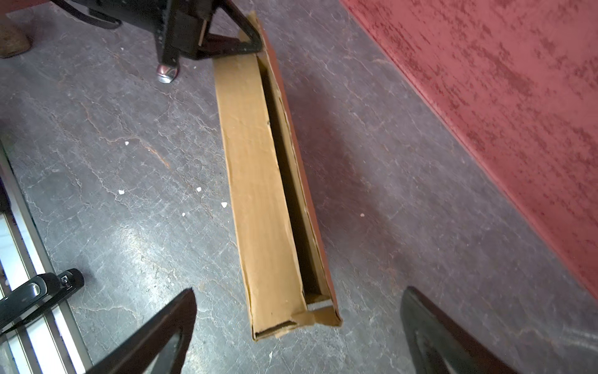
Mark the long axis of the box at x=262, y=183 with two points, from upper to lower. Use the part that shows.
x=229, y=16 and x=294, y=342
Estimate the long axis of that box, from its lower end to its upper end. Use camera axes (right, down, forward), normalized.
x=-0.25, y=-0.94, z=0.25
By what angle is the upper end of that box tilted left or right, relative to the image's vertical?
Left by 11 degrees.
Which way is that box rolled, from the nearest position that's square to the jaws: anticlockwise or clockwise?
Anticlockwise.
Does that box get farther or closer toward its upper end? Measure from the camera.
Farther.
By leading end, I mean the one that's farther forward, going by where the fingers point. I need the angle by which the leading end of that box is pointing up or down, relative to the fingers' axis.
Up by 48 degrees.
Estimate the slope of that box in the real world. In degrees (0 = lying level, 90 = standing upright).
1 degree.
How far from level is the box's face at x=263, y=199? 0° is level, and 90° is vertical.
2 degrees.
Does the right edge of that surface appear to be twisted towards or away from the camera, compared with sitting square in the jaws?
Away from the camera.
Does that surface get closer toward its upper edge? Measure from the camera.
No.
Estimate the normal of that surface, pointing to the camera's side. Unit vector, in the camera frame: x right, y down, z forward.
x=0.19, y=-0.30, z=-0.94
